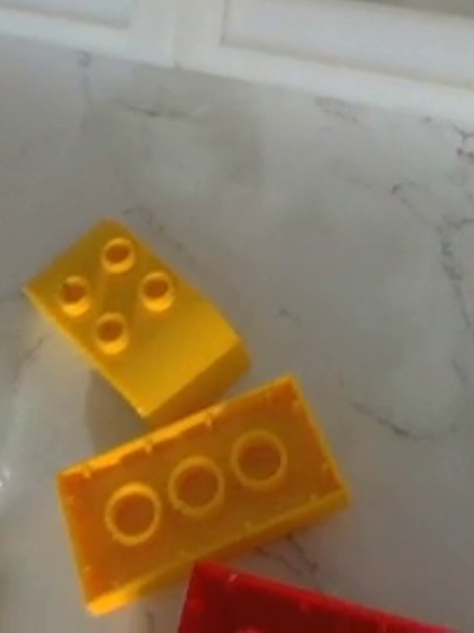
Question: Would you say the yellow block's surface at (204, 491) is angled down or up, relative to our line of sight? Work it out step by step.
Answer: Normal (right, down, forward): x=-0.17, y=-0.49, z=-0.86
Result: Up.

